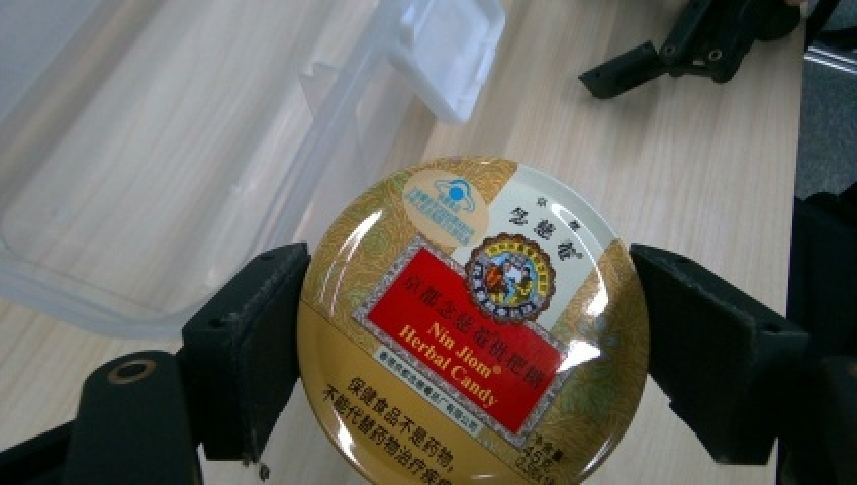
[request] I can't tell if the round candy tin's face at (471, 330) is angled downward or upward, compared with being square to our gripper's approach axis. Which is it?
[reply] Up.
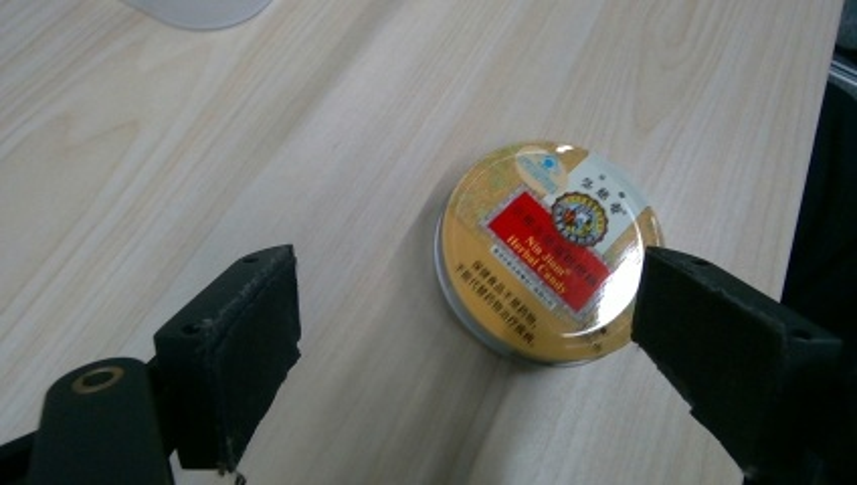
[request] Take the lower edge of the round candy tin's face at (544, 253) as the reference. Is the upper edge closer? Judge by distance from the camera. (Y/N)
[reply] N
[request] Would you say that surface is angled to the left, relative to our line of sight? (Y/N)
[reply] N
